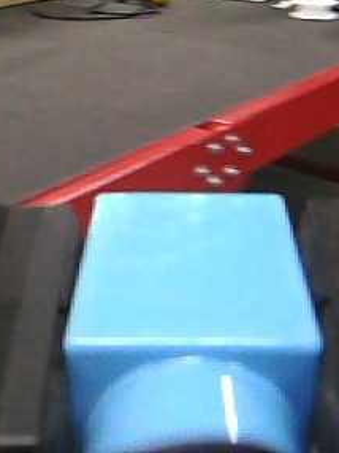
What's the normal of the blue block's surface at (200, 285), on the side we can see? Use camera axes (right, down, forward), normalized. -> (0.06, -0.85, -0.52)
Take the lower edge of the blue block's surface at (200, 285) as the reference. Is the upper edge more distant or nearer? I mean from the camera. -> More distant.
